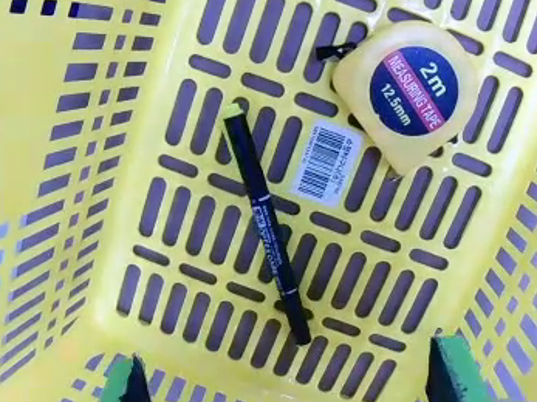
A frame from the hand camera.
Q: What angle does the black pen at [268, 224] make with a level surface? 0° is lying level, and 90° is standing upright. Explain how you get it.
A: Ends: upper [230, 105]; lower [305, 344]
Axis, lower to upper (right, down, forward): [-0.29, -0.92, -0.27]
Up: [-0.11, 0.28, -0.95]
Result: 2°.
